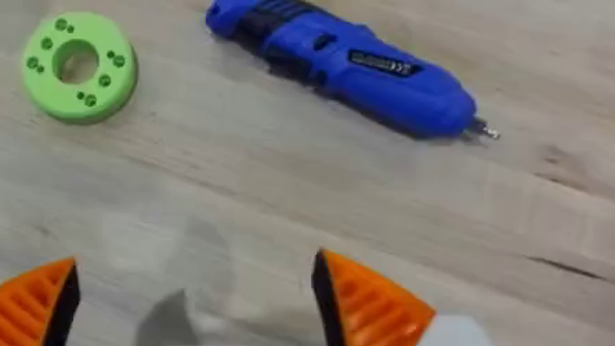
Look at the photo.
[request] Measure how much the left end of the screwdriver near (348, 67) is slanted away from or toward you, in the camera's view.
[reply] Away from me by 3 deg.
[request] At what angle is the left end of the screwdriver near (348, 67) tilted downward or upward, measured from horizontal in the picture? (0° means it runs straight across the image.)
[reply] Upward by 23 deg.
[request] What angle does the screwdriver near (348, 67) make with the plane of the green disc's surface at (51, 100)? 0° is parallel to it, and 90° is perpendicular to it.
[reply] 3 deg.
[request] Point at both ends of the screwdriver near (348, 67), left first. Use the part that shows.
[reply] (209, 8) and (500, 133)
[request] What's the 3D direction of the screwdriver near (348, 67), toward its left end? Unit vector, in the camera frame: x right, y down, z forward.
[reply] x=-0.89, y=-0.45, z=0.02
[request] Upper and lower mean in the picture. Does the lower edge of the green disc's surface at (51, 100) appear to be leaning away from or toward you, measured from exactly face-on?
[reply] Toward me.
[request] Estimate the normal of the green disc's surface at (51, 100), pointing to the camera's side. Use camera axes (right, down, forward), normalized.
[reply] x=0.16, y=-0.25, z=-0.96
